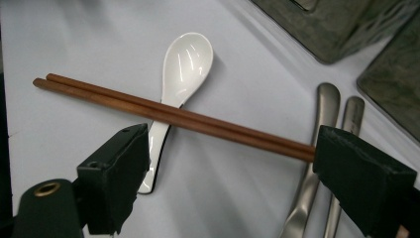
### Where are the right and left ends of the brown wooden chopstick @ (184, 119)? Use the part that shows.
(314, 155) and (35, 77)

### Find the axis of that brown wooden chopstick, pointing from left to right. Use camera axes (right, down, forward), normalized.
[0.92, 0.24, -0.30]

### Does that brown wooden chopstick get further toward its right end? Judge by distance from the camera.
no

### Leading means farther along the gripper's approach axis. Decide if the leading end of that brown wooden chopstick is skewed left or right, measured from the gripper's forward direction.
left

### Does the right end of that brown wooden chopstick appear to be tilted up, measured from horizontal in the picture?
no

